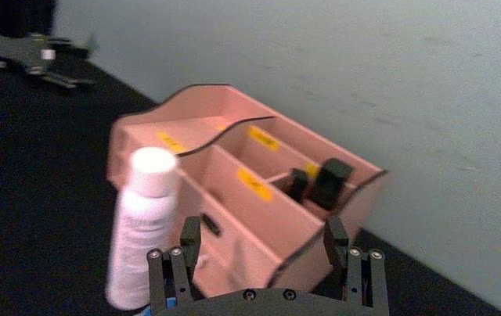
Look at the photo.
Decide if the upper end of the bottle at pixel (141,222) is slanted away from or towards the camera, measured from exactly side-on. Towards
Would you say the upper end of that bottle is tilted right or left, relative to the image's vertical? Right
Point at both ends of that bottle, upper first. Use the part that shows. (160,148) and (119,309)
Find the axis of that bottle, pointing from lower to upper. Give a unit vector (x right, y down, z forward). [0.32, -0.86, -0.40]
